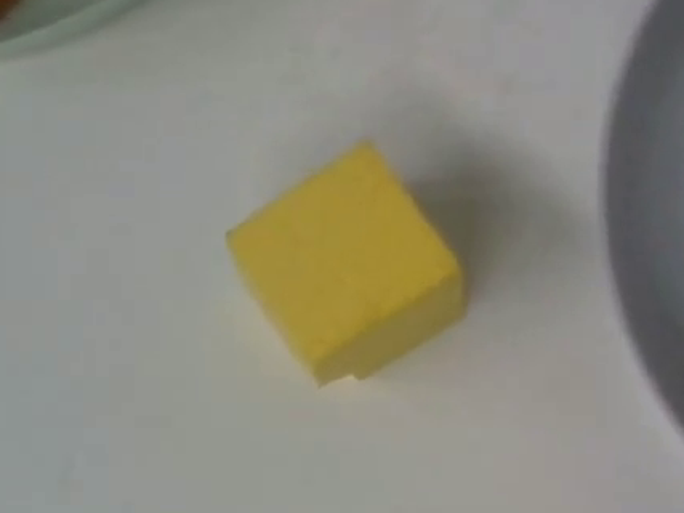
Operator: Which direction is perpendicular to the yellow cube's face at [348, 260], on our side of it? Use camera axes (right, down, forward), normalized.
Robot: (-0.10, -0.30, -0.95)
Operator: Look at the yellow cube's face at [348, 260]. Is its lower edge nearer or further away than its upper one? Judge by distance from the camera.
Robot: Nearer
